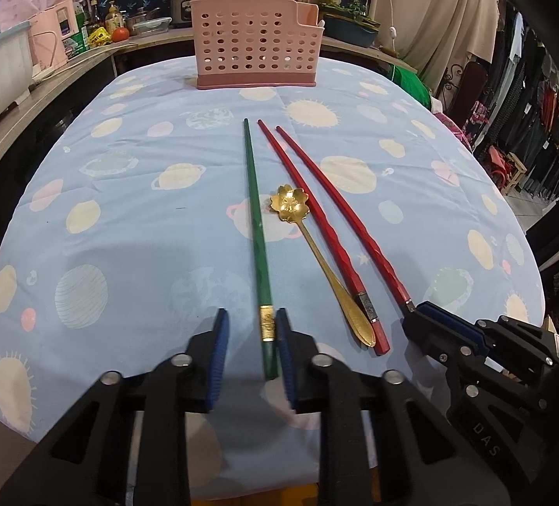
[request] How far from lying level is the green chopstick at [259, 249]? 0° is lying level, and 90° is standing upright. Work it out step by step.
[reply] Ends: lower [271, 379]; upper [245, 118]
Axis, upper to lower (right, down, forward): [0.13, 0.87, -0.48]
Up: [0.13, -0.49, -0.86]
Result: 0°
